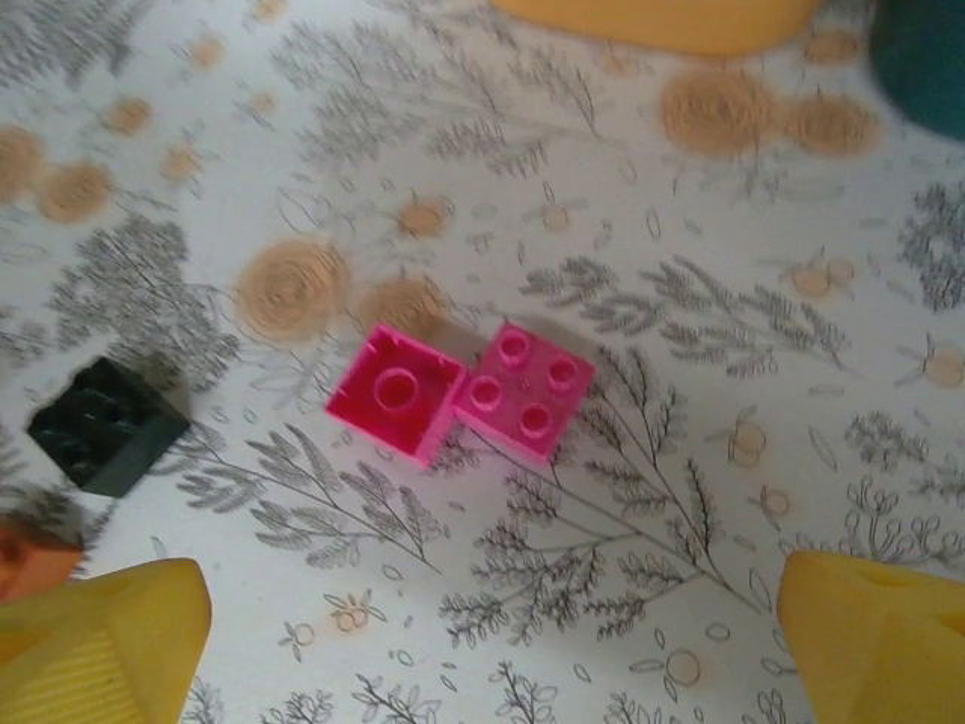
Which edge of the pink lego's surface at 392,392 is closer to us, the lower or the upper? Lower.
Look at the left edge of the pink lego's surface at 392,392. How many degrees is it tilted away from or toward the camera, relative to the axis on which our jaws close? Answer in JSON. {"direction": "away", "degrees": 1}
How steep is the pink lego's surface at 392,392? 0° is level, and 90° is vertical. 5°.
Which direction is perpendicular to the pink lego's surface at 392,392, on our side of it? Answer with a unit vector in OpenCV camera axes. x=-0.02, y=-0.41, z=-0.91
